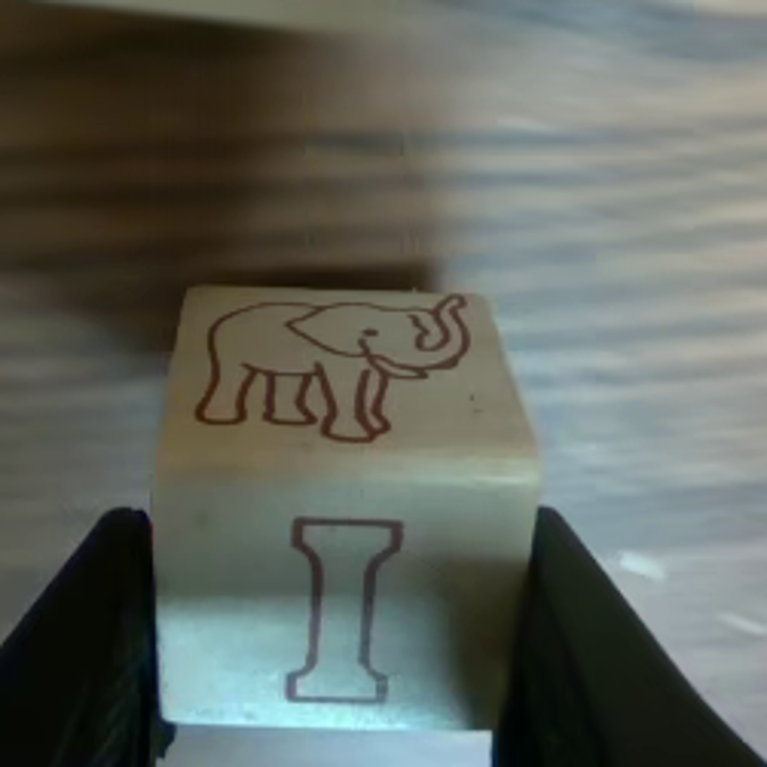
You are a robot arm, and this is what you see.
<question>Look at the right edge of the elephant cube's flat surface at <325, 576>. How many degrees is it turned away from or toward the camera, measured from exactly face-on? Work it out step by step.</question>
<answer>Normal (right, down, forward): (0.08, 0.45, -0.89)
Result: Away from the camera by 2 degrees.</answer>
